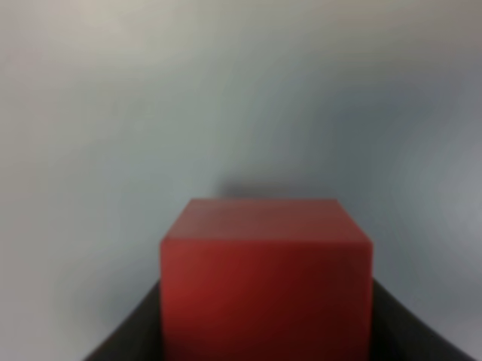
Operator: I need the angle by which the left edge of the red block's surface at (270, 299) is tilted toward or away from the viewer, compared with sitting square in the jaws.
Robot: away from the viewer by 1 degree
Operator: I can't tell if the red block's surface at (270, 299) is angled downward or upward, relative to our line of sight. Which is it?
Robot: downward
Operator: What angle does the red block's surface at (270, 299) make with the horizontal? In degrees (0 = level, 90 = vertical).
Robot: 11 degrees
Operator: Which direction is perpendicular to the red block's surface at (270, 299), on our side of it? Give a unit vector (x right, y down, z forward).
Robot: [-0.01, 0.16, -0.99]
